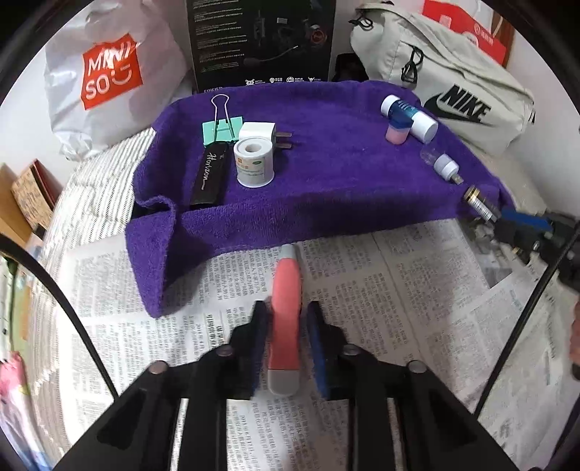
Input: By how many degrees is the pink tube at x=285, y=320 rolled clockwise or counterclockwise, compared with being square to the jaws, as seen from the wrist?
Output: 2° clockwise.
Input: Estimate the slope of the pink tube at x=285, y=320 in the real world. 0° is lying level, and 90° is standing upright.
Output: 2°.
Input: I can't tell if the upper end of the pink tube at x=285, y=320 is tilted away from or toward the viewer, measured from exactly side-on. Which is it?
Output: Away from the viewer.
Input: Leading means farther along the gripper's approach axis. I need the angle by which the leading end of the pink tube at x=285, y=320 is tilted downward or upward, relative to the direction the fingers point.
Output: 47° upward.
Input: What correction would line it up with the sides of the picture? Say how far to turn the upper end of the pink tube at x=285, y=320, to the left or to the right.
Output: Turn it 2° to the left.
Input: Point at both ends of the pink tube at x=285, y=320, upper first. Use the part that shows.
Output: x=287, y=244 and x=283, y=396
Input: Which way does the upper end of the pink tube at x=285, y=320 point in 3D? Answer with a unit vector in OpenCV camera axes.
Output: [0.02, -0.85, 0.53]
